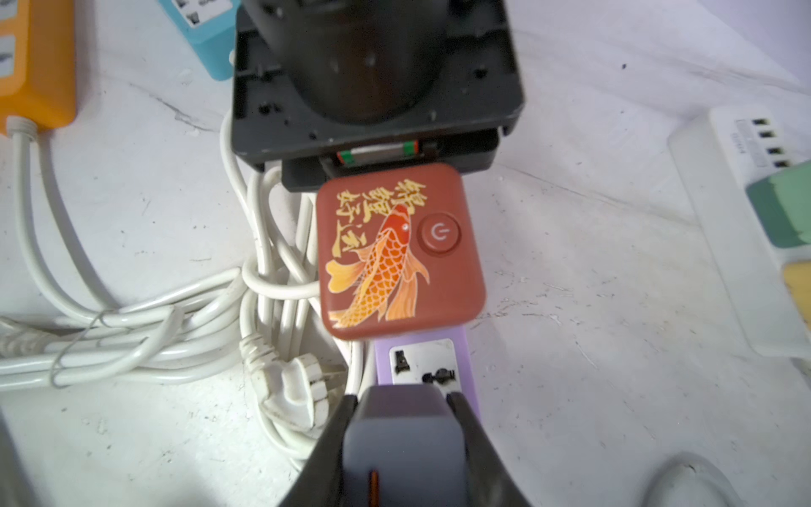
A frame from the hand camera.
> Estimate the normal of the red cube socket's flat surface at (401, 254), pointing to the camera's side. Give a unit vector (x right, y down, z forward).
(-0.03, -0.20, -0.98)
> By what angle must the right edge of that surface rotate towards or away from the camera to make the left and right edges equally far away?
turn it 3 deg away from the camera
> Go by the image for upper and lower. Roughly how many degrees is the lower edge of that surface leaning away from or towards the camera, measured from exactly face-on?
11 deg towards
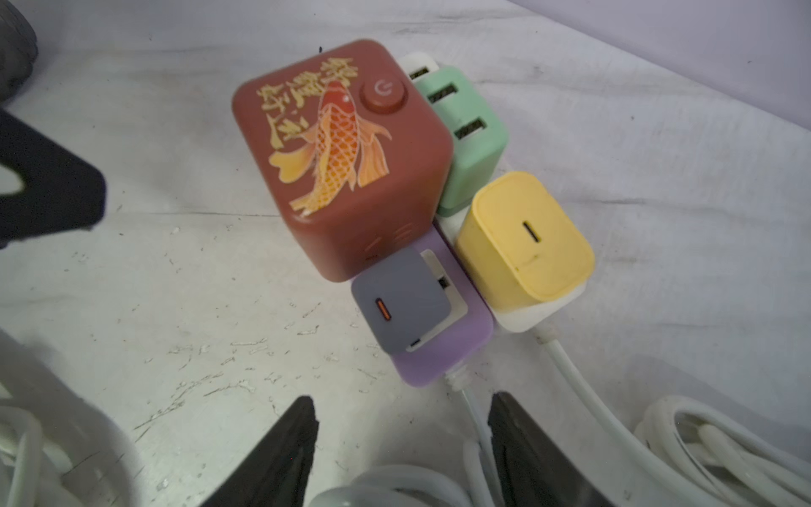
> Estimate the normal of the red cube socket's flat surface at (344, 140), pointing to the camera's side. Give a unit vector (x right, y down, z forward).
(0.07, -0.35, -0.94)
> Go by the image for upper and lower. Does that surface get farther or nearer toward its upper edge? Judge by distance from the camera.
farther
